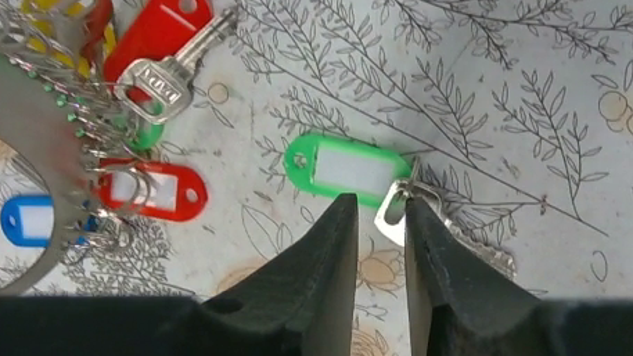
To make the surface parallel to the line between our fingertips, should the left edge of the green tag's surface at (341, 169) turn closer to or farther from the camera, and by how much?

Turn it 12 deg closer to the camera

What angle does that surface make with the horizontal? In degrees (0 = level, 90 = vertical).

2 deg

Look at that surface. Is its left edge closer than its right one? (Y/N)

N

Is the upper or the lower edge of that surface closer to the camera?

Upper

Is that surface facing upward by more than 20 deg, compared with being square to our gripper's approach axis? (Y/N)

Y

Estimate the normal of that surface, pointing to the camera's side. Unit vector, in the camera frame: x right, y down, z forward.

(-0.33, 0.24, -0.91)

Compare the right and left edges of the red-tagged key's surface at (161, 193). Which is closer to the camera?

Right

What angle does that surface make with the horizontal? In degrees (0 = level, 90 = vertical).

1 deg

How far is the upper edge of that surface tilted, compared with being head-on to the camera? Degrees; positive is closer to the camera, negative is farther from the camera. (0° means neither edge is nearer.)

15

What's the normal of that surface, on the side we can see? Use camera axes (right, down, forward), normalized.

(-0.35, 0.20, -0.92)

